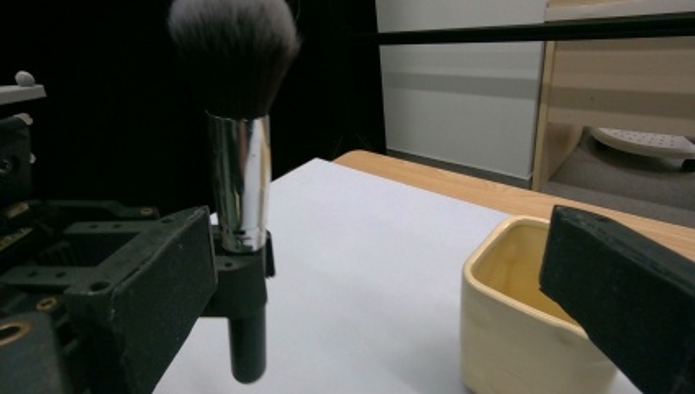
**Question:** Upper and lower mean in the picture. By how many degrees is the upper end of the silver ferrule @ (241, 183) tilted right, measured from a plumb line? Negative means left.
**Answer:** 14

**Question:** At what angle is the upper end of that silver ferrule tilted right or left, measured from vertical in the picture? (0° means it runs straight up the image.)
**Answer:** left by 2°

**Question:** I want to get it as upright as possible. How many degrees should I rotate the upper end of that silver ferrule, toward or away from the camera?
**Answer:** turn it away from the camera by 4°

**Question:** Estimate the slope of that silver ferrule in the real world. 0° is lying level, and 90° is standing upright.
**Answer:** 75°

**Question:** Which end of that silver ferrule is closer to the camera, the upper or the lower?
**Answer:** upper

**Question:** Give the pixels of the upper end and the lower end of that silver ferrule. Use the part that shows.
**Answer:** (239, 113) and (244, 252)

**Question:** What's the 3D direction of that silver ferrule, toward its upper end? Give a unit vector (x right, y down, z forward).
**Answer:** x=0.10, y=-0.88, z=-0.47

